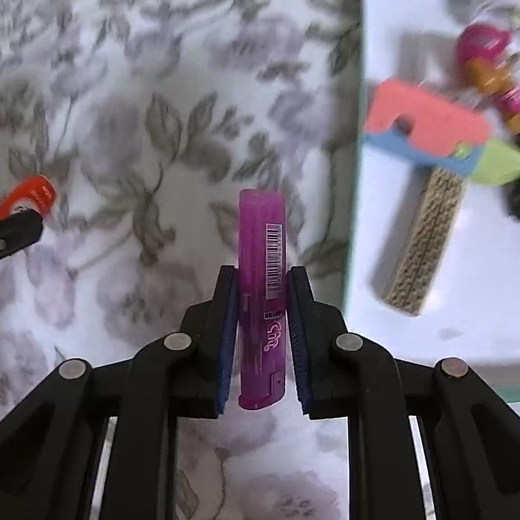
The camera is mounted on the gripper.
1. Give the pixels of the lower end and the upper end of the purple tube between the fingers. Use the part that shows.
(264, 409) and (262, 189)
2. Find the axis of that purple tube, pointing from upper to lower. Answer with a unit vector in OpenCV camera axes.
x=0.01, y=1.00, z=0.00
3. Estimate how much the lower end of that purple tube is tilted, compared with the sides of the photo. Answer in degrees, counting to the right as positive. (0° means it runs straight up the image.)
0
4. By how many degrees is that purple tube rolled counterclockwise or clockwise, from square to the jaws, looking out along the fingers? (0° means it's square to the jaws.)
1° CCW
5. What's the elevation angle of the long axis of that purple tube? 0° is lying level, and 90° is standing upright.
6°
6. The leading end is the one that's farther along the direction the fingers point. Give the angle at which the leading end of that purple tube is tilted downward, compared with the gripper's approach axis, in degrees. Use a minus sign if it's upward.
-63
